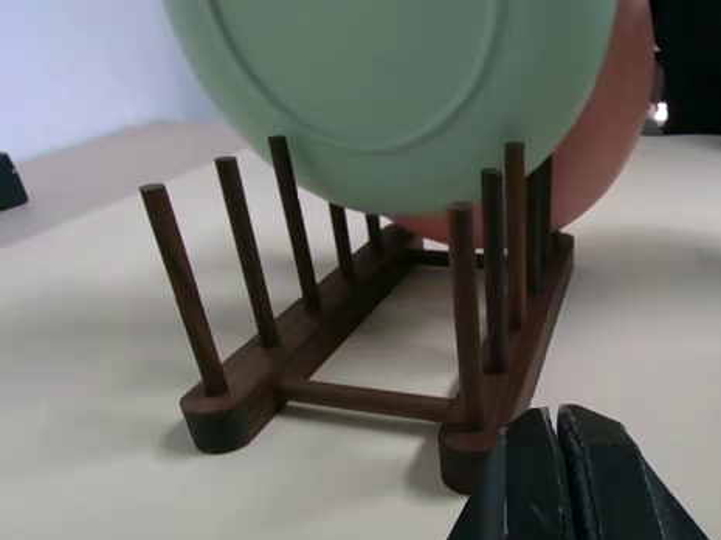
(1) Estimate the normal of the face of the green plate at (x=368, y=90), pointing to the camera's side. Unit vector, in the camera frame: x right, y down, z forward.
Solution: [-0.43, 0.39, -0.81]
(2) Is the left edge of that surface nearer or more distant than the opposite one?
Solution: More distant
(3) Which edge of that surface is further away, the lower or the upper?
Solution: The lower edge
